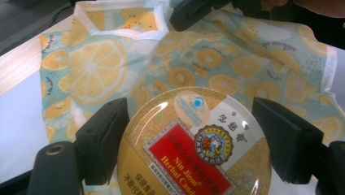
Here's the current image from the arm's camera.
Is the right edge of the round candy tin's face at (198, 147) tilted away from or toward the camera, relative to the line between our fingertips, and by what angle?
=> 0°
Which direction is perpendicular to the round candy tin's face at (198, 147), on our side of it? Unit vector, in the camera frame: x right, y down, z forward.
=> x=-0.01, y=-0.21, z=-0.98
